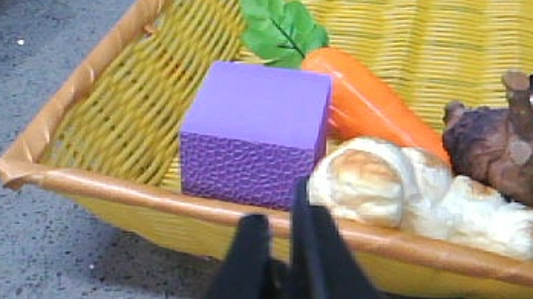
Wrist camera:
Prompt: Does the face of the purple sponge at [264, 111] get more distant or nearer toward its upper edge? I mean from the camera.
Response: More distant.

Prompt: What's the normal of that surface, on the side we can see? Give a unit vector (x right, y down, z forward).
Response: [0.05, -0.77, -0.64]

